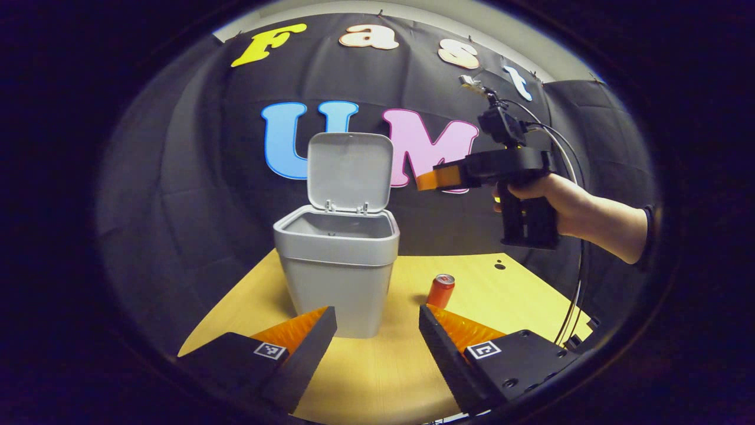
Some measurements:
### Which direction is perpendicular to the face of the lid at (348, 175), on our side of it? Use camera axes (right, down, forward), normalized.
[0.09, 0.34, -0.94]

